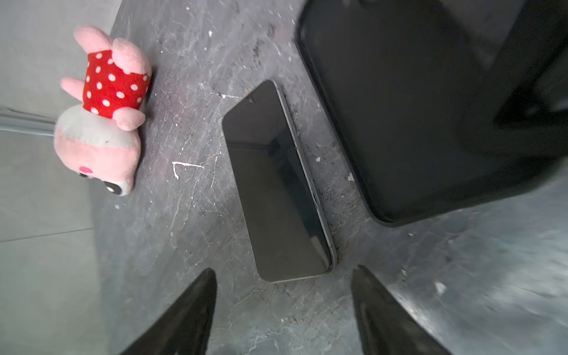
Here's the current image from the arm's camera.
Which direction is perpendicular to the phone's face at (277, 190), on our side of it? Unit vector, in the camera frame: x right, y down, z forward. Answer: (-0.55, -0.03, -0.84)
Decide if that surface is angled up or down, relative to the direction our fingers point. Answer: Up
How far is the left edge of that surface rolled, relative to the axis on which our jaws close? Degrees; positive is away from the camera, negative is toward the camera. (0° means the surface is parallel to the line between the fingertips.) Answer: 33
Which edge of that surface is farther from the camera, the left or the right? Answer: Left
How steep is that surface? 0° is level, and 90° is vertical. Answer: 1 degree
